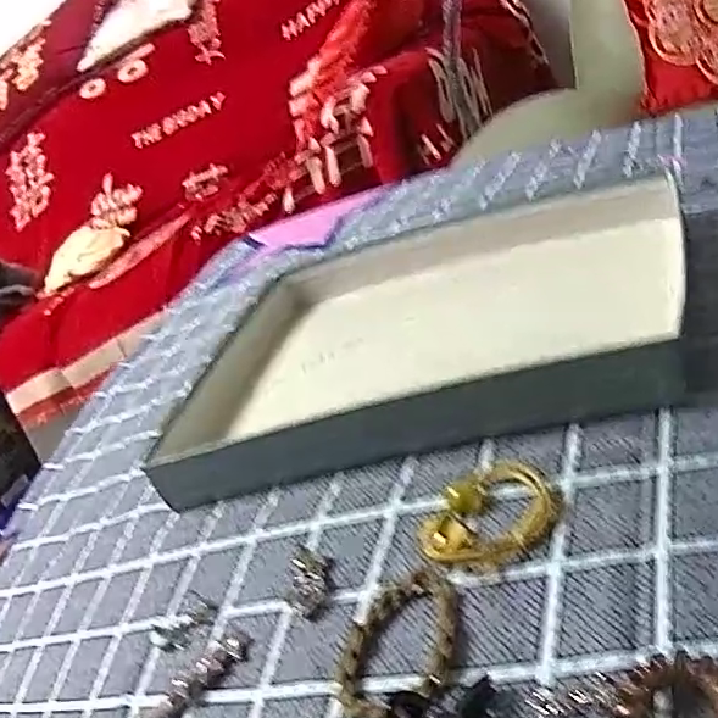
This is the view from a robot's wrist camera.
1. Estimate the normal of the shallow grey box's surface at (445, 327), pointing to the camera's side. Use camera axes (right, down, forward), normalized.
(-0.41, -0.81, -0.42)
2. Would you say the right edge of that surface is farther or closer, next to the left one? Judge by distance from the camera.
closer
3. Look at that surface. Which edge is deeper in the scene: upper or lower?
the upper edge
